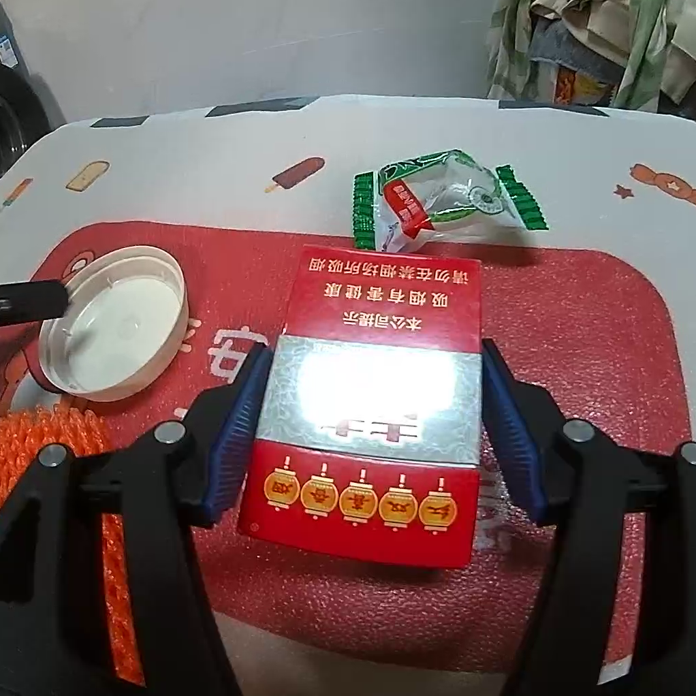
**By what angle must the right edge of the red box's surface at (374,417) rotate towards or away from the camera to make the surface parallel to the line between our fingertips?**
Turn it 3 degrees away from the camera.

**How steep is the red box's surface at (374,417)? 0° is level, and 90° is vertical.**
9 degrees.

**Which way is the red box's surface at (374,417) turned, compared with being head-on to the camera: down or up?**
Up.

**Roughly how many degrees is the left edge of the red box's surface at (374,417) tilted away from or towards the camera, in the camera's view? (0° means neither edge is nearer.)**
3 degrees away.

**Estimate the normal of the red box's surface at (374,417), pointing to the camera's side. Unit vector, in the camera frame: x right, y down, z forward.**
x=-0.10, y=-0.41, z=-0.91

